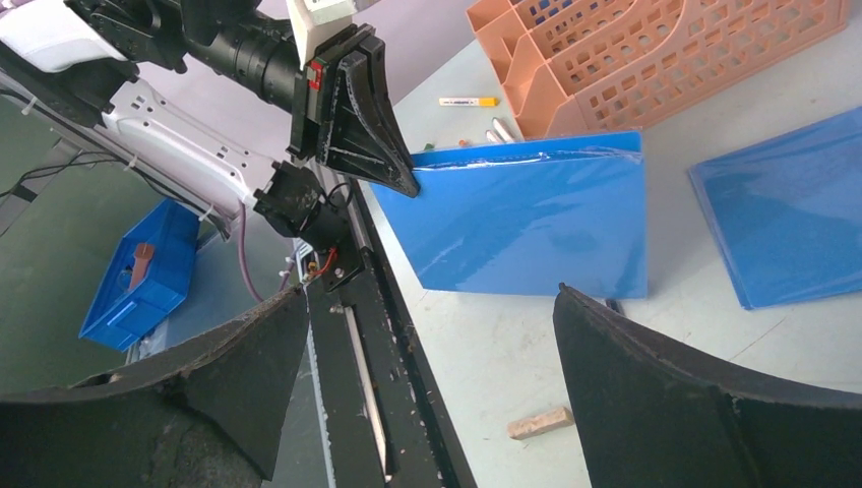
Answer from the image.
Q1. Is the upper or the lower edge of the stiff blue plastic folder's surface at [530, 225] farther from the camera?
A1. Lower

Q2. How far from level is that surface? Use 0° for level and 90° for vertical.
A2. 79 deg

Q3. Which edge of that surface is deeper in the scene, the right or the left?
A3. Left

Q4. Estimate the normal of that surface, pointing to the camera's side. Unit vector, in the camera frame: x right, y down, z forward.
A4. (-0.32, 0.74, -0.59)

